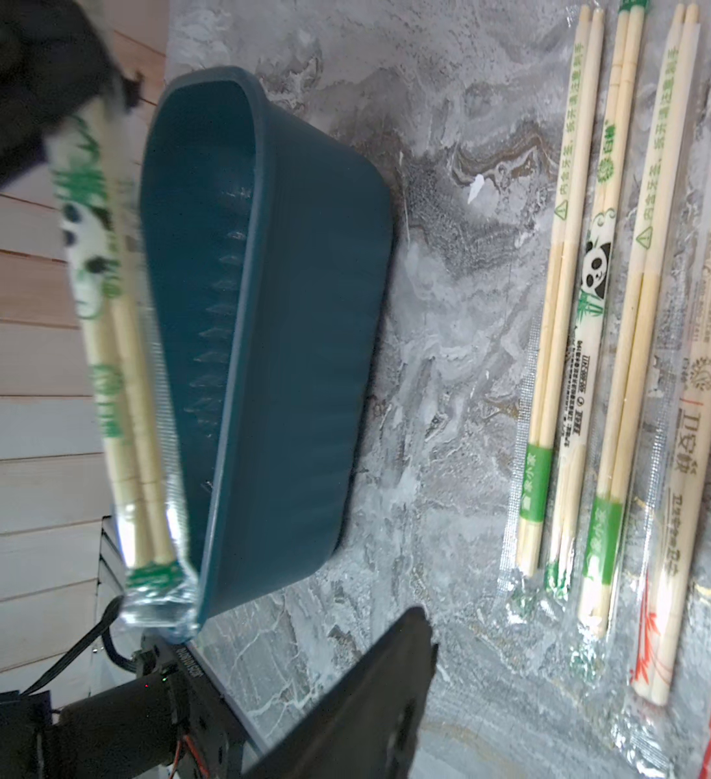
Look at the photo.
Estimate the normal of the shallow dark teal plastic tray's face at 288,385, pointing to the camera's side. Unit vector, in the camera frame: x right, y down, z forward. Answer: x=0.63, y=0.25, z=-0.73
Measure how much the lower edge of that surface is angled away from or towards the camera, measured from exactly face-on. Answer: Away from the camera by 17°
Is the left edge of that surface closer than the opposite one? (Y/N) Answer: Y
